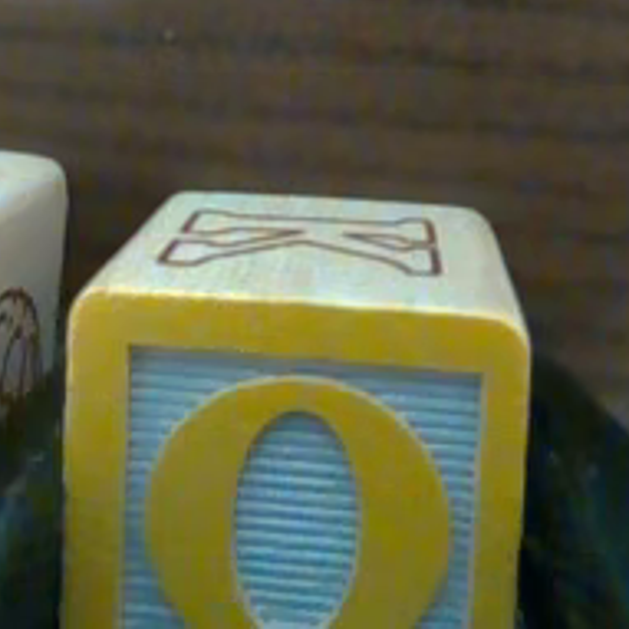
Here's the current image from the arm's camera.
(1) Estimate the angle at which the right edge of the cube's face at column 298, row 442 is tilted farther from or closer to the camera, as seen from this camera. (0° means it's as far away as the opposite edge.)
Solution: closer by 2 degrees
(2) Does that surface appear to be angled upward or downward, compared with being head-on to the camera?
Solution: down
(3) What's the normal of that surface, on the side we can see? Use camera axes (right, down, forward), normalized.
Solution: [-0.02, 0.27, -0.96]
